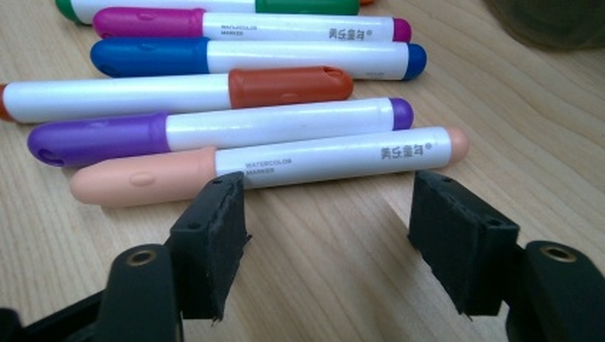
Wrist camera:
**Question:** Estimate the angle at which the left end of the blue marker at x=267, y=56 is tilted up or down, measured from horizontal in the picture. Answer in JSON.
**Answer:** {"direction": "up", "degrees": 1}

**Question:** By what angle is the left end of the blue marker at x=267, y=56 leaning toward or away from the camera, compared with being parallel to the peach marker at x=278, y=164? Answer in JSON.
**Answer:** {"direction": "away", "degrees": 3}

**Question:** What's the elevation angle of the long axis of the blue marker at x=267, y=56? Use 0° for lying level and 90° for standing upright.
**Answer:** 1°

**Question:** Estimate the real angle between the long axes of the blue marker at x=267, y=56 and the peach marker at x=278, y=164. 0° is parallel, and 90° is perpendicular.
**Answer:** 7°

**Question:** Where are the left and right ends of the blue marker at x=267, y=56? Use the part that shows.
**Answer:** x=89, y=54 and x=426, y=60

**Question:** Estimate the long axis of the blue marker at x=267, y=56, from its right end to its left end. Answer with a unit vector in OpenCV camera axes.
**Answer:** (-1.00, 0.00, -0.06)

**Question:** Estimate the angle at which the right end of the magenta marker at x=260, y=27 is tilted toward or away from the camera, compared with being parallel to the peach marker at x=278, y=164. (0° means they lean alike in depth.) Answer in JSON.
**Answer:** {"direction": "toward", "degrees": 3}

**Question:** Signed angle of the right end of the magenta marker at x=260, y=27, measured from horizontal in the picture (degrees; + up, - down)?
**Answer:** -1

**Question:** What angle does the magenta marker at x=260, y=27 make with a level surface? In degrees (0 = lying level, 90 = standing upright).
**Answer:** 1°

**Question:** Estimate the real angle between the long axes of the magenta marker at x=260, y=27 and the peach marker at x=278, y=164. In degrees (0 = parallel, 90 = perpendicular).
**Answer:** 6°

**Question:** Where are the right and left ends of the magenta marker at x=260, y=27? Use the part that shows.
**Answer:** x=409, y=30 and x=93, y=24

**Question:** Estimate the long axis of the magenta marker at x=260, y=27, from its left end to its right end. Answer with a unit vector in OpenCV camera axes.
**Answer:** (1.00, -0.01, 0.06)

